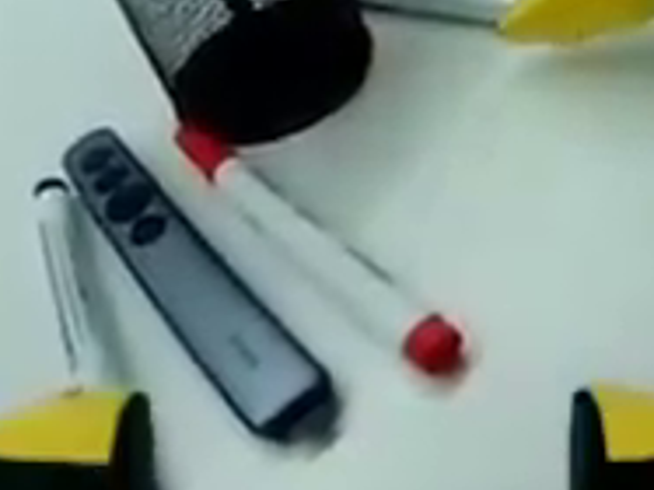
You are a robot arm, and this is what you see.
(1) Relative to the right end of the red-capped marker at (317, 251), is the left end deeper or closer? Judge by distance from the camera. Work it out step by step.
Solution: Ends: left (179, 128); right (460, 368)
Axis, right to left (right, down, forward): [-0.60, -0.51, 0.62]
Result: deeper
